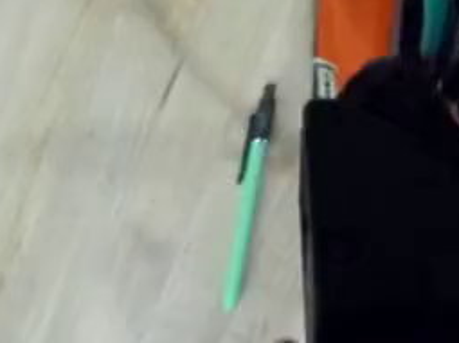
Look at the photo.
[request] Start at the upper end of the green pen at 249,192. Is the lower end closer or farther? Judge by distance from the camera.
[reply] Farther.
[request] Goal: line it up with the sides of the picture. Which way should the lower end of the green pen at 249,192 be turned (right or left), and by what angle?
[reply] Turn it 9 deg right.
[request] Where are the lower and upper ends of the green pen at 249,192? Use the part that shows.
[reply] 230,312 and 266,82
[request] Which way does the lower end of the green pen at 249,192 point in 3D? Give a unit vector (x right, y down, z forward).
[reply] x=-0.13, y=0.92, z=0.37
